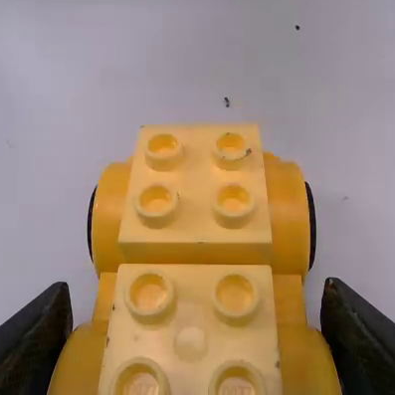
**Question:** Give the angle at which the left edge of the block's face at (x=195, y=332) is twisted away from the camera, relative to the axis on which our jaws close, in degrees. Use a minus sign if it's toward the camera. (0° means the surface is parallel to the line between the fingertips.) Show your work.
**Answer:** Normal (right, down, forward): (-0.05, -0.56, -0.83)
Line between the fingertips: (1.00, -0.01, -0.01)
Result: 2

